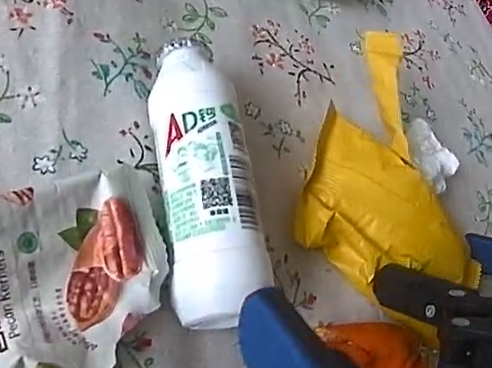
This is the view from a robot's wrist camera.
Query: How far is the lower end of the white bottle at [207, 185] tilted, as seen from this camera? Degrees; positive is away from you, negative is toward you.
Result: -26
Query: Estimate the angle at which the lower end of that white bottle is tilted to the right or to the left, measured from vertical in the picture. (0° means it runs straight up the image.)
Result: right by 9°
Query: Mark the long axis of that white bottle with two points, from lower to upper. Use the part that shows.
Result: [225, 329] and [179, 41]
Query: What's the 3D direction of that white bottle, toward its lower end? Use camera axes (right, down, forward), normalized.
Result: [0.18, 0.90, -0.40]
